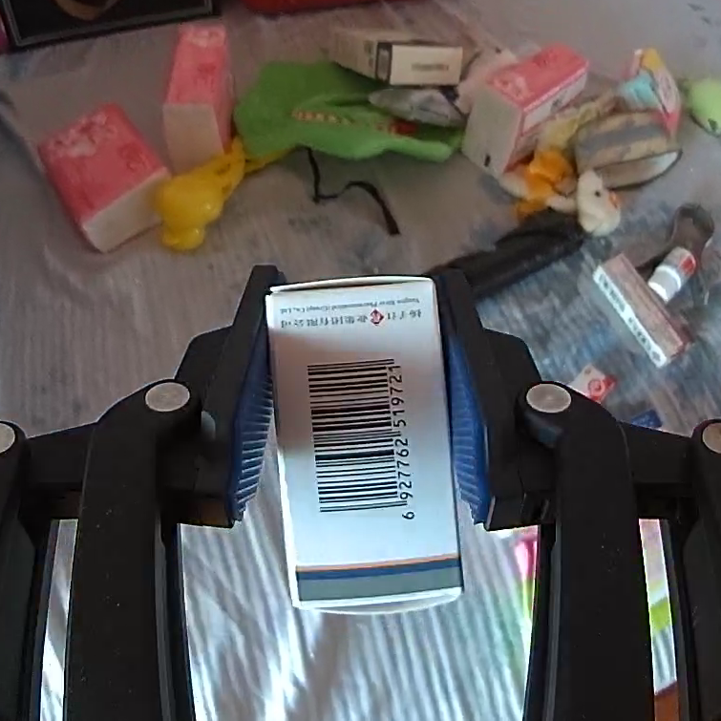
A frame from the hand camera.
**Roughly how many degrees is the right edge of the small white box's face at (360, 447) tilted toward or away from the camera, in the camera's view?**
2° away.

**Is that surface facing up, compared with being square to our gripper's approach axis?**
Yes.

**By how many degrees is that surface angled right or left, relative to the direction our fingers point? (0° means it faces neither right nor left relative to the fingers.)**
1° right.

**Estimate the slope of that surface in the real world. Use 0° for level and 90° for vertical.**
25°.

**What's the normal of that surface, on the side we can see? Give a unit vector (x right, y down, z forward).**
(0.03, 0.01, -1.00)

